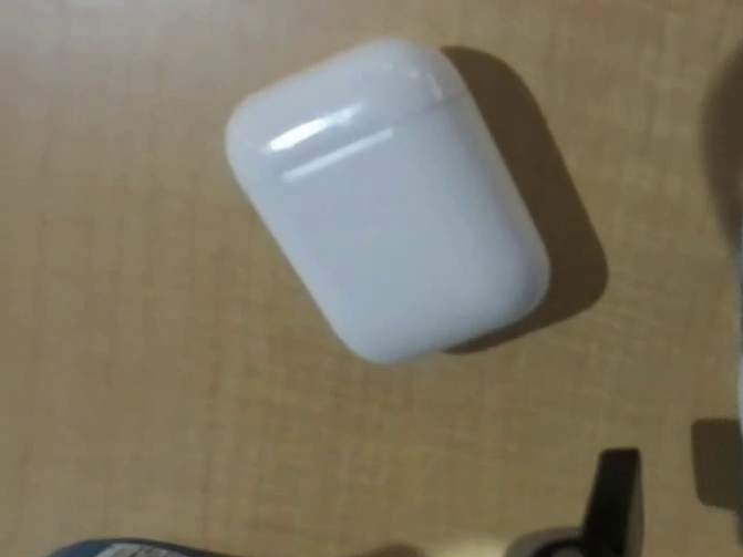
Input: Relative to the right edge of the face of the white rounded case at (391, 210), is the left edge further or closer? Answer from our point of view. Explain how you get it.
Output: Normal (right, down, forward): [-0.29, 0.25, -0.92]
Result: further
